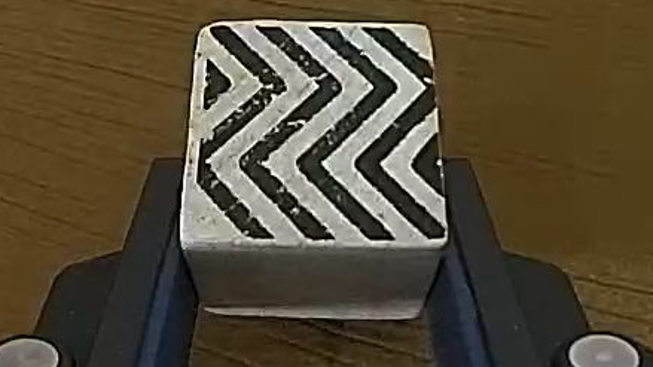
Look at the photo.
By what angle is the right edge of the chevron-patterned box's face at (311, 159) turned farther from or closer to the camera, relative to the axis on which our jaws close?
0°

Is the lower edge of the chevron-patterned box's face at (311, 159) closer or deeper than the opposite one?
closer

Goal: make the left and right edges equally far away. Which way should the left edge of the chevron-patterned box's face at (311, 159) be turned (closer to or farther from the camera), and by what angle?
turn it farther from the camera by 1°

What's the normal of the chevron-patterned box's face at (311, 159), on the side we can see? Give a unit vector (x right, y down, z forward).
[0.02, -0.52, -0.85]

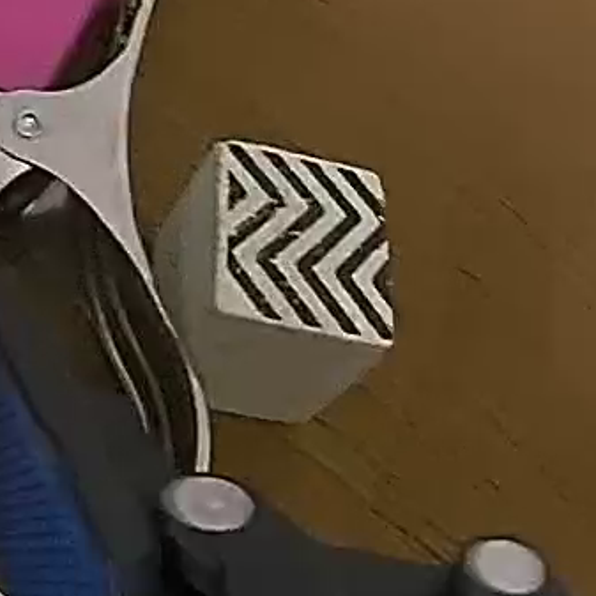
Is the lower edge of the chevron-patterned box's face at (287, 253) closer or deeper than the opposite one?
closer

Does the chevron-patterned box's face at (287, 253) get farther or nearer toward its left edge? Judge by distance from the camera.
nearer

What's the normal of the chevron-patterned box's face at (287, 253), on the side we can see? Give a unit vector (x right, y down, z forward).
[0.43, -0.43, -0.79]

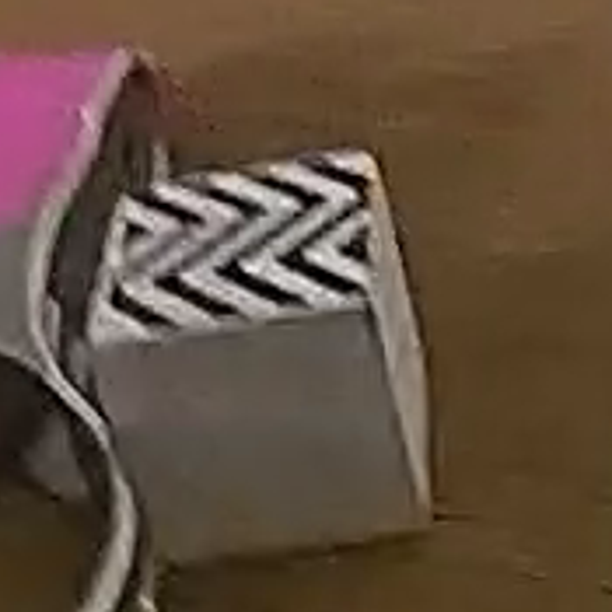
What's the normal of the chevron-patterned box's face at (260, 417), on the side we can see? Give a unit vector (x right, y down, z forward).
[-0.06, 0.46, -0.89]

